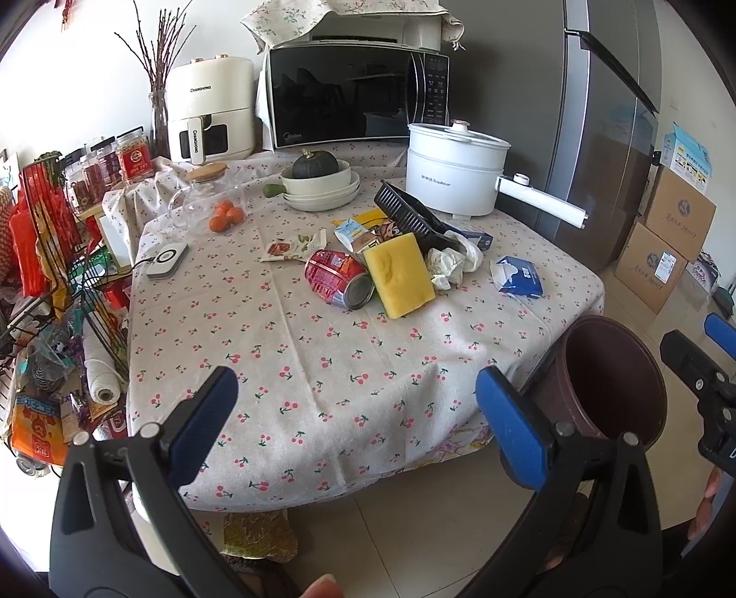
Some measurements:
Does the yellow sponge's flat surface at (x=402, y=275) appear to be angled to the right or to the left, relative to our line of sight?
right

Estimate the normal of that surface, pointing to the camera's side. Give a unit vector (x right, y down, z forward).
(0.27, 0.12, -0.95)

